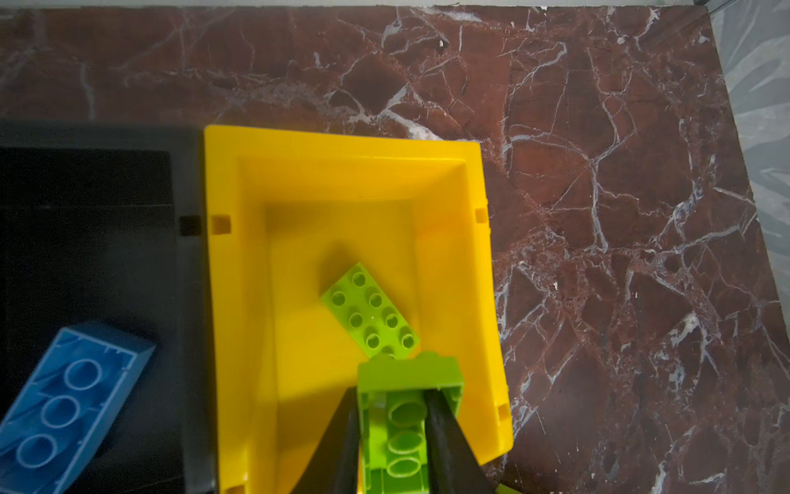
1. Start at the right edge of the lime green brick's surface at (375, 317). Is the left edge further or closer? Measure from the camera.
closer
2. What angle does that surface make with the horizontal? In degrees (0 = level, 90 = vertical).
4 degrees
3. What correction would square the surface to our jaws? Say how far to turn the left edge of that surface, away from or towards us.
turn it away from us by 19 degrees
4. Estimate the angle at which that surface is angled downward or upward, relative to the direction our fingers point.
upward by 36 degrees
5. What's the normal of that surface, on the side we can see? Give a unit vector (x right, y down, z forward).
x=0.32, y=-0.14, z=-0.94
